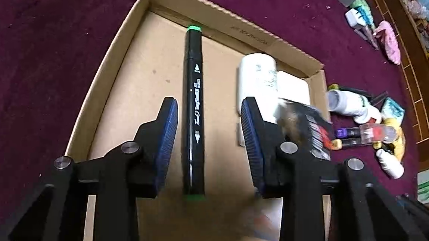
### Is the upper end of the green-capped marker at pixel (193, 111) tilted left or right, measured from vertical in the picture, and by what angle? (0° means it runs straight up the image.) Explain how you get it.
Ends: upper (194, 25); lower (192, 196)
Result: right by 1°

